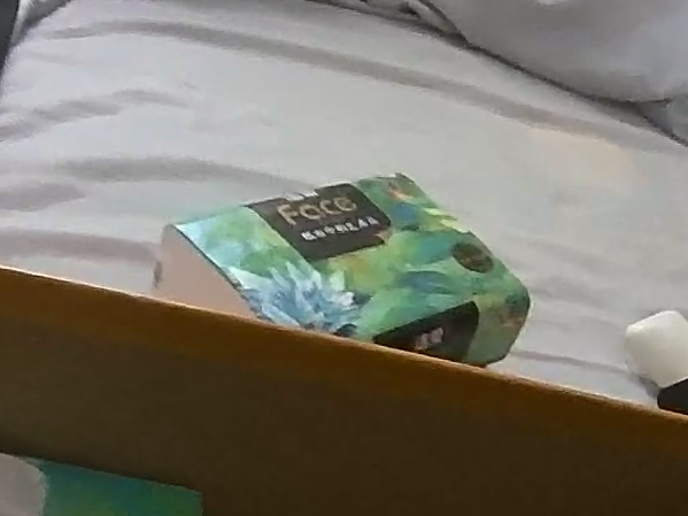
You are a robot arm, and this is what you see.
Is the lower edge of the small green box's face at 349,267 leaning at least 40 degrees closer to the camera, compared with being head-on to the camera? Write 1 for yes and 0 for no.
1
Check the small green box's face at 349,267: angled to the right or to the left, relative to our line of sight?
to the right
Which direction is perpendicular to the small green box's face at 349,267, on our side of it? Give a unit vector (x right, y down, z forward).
x=0.29, y=-0.76, z=-0.58
